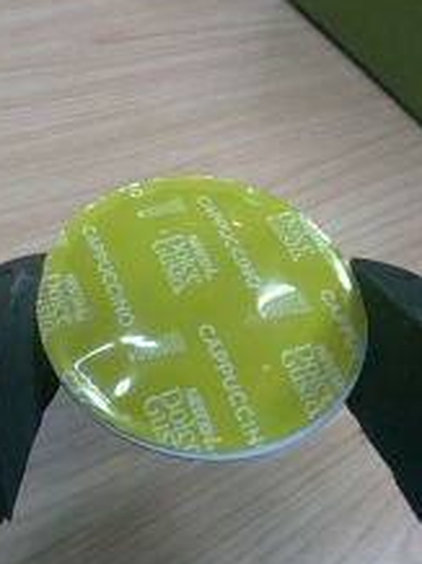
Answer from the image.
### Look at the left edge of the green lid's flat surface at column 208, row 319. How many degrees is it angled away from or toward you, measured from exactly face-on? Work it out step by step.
Normal (right, down, forward): (0.09, -0.56, -0.82)
Result: toward me by 6°

